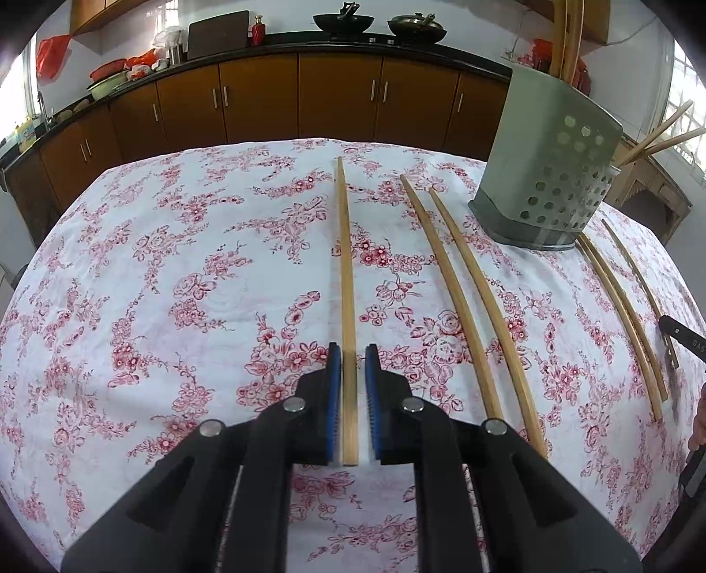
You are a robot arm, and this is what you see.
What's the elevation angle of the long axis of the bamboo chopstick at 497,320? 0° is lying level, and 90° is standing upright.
0°.
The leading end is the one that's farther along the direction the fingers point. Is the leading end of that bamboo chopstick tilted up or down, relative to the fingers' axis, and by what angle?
Up by 37°.
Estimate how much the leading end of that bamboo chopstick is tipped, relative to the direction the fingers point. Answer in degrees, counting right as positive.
-8
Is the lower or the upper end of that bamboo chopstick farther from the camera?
Upper.
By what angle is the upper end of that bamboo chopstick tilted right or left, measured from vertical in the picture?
Left by 22°.
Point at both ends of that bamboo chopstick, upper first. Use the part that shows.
430,188 and 540,460
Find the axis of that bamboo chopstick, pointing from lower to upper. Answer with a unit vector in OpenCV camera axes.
x=-0.11, y=-0.78, z=0.61
